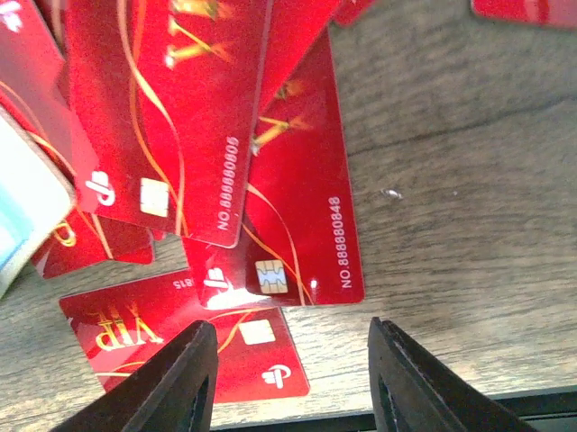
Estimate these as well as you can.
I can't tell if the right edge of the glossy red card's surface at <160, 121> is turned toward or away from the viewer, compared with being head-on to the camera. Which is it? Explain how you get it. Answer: Normal (right, down, forward): (-0.21, 0.31, -0.93)
Result: Toward
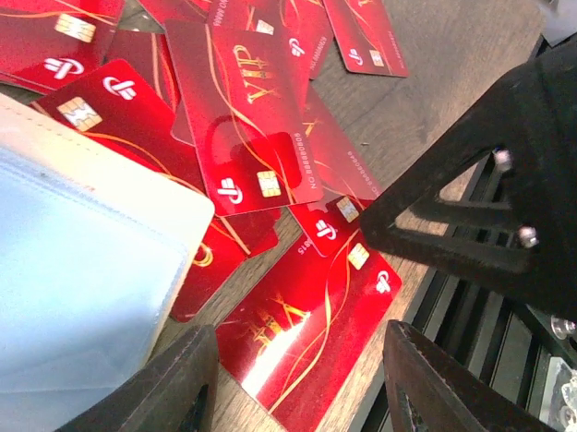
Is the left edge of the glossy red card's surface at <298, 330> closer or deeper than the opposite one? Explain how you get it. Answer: Normal (right, down, forward): (0.47, -0.27, -0.84)
Result: Closer
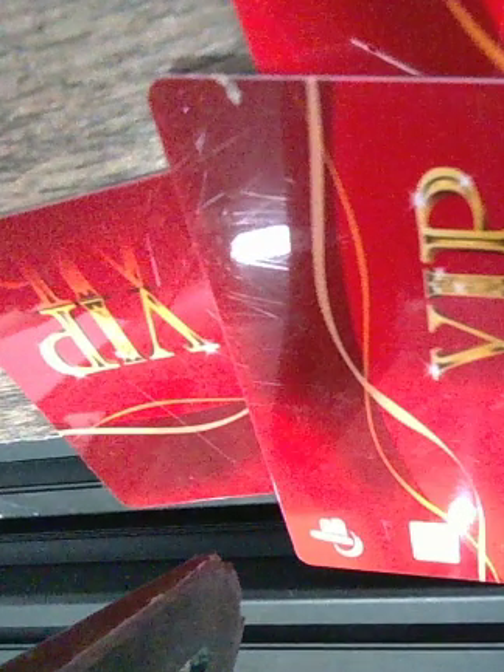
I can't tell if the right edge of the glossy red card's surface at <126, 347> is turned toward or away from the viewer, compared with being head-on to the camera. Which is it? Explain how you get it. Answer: Normal (right, down, forward): (-0.41, 0.54, -0.73)
Result: Toward
